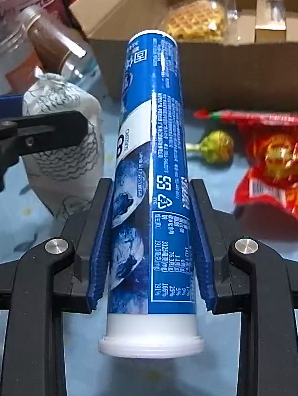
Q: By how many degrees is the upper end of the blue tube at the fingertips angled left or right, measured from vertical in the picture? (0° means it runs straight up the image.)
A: 1° right.
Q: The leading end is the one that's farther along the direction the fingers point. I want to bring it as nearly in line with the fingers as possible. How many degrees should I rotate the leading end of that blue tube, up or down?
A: Turn it 36° down.
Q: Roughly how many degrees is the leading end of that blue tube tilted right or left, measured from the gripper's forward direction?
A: 2° right.
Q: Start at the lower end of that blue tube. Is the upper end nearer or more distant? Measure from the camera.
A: More distant.
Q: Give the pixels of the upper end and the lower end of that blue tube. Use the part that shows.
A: 156,30 and 148,359
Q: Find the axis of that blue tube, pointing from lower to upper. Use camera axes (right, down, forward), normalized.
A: x=0.03, y=-0.93, z=0.38
